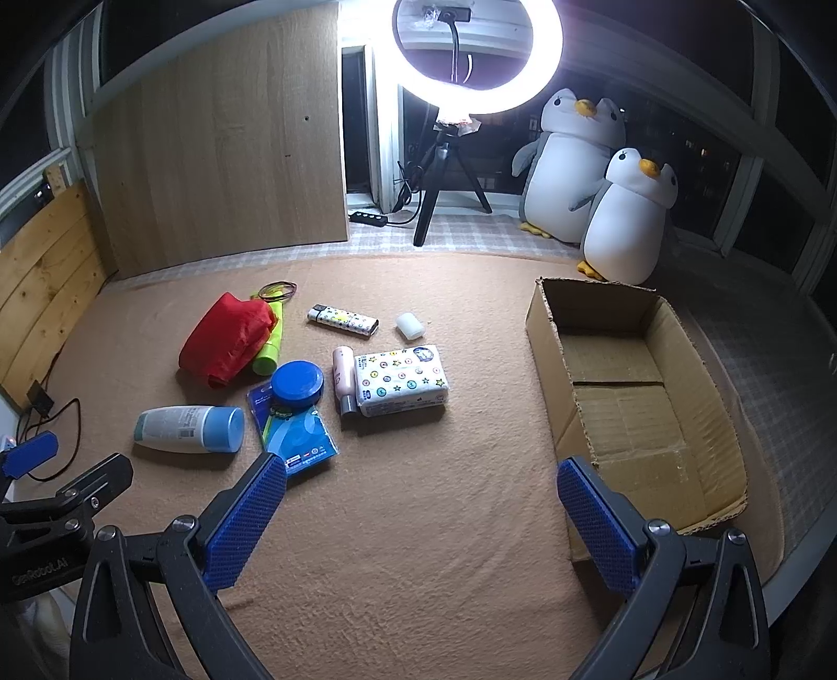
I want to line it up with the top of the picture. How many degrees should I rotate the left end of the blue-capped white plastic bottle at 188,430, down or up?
0°

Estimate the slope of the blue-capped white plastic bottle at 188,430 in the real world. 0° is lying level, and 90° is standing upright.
2°

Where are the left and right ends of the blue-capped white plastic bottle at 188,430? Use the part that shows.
133,429 and 244,429

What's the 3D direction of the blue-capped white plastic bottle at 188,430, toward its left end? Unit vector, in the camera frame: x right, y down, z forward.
(-0.99, 0.09, -0.04)

